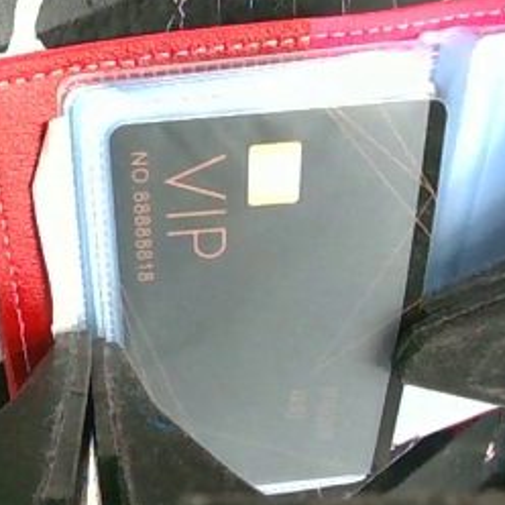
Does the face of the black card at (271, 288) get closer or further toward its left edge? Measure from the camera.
Closer.
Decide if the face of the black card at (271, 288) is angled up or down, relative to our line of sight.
Down.
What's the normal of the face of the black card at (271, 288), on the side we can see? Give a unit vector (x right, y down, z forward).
[0.34, 0.44, -0.83]
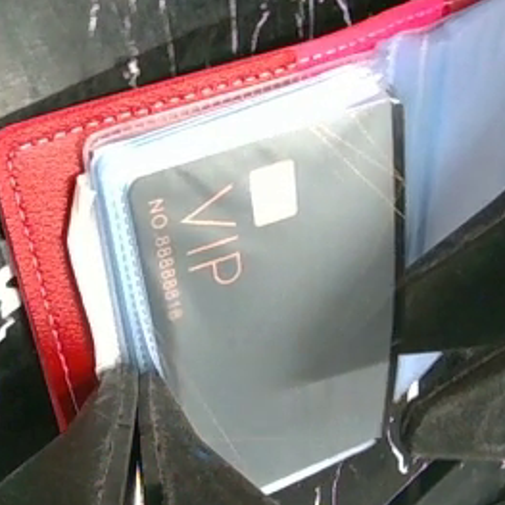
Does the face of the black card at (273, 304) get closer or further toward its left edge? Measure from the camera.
Closer.
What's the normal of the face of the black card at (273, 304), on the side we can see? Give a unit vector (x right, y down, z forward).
[0.47, 0.41, -0.78]
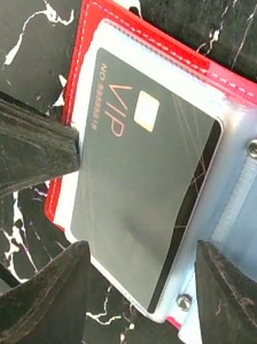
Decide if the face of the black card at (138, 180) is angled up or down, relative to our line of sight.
Down.
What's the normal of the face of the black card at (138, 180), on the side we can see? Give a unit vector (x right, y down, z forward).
[-0.68, 0.26, -0.69]
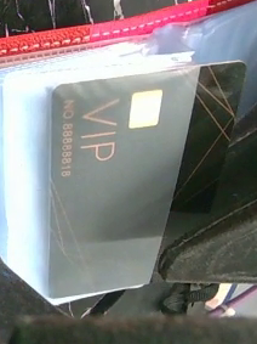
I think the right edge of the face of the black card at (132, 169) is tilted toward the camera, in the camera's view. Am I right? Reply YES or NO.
NO
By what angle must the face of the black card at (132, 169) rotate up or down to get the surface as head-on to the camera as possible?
Turn it up by 34°.
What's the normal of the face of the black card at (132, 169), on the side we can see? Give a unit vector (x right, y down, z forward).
[0.32, 0.54, -0.78]
